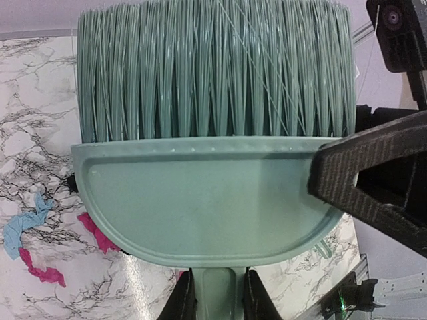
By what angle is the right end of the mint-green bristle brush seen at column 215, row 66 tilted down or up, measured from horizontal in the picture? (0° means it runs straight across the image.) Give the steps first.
Ends: right column 359, row 75; left column 72, row 84
Result: 2 degrees up
